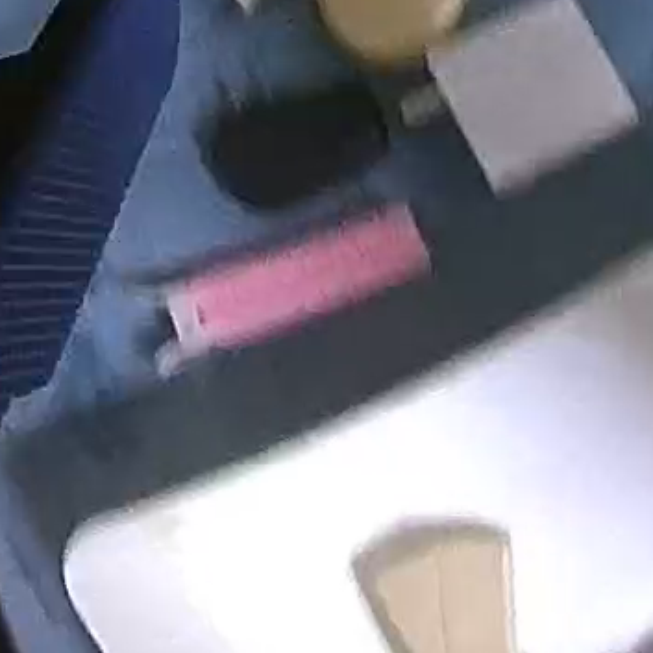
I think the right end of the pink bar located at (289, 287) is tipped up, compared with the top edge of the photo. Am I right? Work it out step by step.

Ends: right (422, 235); left (154, 333)
Result: yes

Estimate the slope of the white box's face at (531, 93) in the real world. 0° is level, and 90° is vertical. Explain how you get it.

Normal (right, down, forward): (-0.16, 0.06, -0.99)
Up: (-0.15, 0.05, -0.99)
Result: 1°

